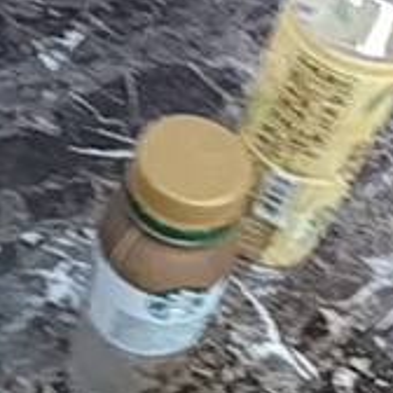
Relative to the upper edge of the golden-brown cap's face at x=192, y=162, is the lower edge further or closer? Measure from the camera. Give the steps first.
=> Normal (right, down, forward): [0.23, -0.58, -0.78]
Result: Closer
